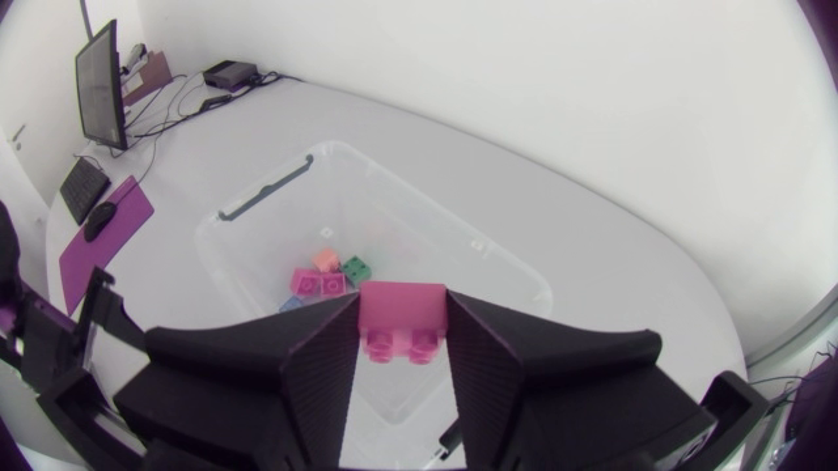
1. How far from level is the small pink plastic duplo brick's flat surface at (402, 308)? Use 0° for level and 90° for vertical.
7°
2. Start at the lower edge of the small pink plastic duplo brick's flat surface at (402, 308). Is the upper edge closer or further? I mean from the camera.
Further
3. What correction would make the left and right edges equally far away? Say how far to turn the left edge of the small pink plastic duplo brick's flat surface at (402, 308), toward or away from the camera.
Turn it away from the camera by 2°
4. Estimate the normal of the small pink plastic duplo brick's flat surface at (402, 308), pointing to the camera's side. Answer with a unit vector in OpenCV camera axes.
[0.08, -0.47, -0.88]
